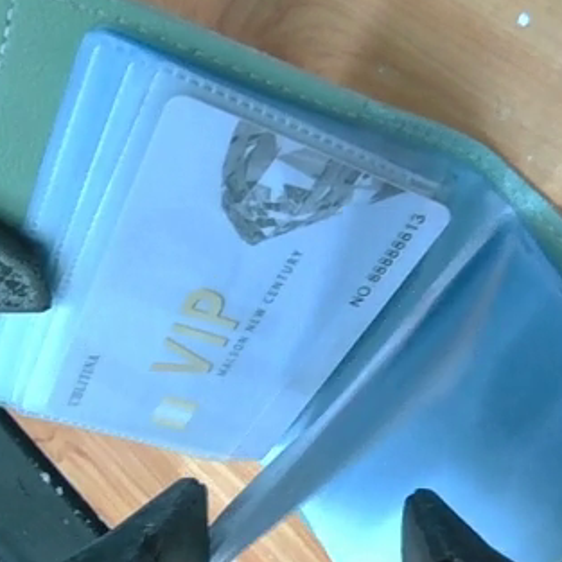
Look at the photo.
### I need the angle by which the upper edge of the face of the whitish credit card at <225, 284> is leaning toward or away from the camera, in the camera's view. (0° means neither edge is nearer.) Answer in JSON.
{"direction": "toward", "degrees": 39}

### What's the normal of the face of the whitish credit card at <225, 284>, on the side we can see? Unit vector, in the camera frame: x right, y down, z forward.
[-0.04, 0.62, -0.79]

